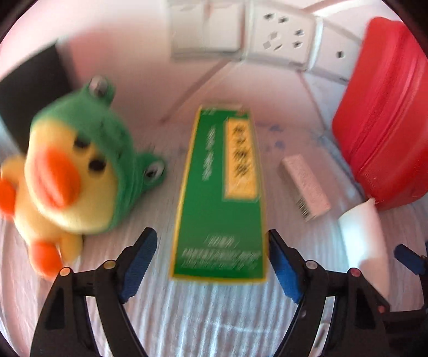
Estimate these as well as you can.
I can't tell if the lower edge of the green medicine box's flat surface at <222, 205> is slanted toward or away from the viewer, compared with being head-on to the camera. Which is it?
Toward the viewer
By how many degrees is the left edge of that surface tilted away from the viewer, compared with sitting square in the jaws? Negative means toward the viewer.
4
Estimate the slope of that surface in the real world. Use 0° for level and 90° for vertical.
2°
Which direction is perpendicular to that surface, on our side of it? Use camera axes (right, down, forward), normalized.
(-0.03, -0.57, -0.82)
